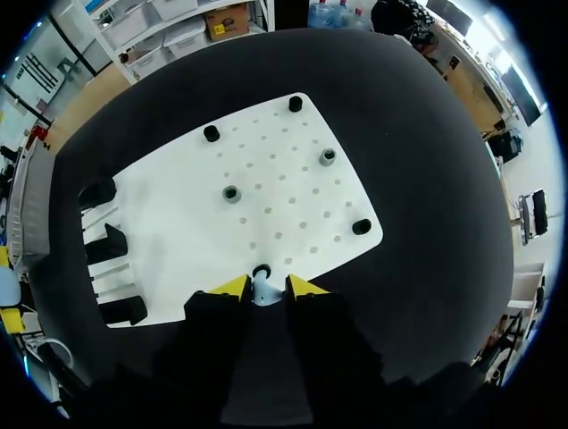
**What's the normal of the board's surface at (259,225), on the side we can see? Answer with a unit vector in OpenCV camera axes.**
x=0.04, y=-0.17, z=-0.98

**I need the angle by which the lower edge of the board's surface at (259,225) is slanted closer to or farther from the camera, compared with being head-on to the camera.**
7 deg closer to the camera

